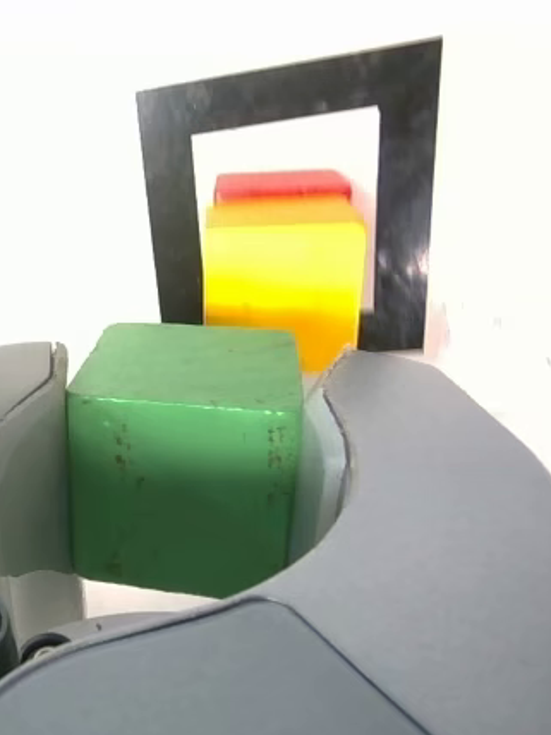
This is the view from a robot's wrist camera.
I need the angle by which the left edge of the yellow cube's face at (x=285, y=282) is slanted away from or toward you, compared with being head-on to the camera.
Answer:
2° toward me
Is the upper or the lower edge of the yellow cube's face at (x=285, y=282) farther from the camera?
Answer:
The lower edge
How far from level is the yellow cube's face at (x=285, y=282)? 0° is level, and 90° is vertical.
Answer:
4°
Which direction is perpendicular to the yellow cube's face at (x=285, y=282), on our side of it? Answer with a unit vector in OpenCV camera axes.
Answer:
[0.01, 0.36, -0.93]
